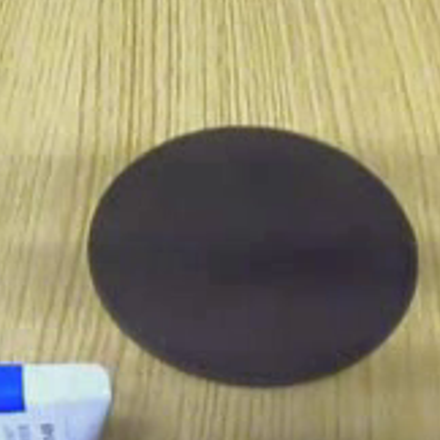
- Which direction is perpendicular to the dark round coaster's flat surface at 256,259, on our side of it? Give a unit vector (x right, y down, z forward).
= x=0.05, y=-0.60, z=-0.80
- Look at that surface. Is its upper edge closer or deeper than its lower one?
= Deeper.
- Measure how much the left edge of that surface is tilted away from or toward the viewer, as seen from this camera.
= 6 degrees toward.
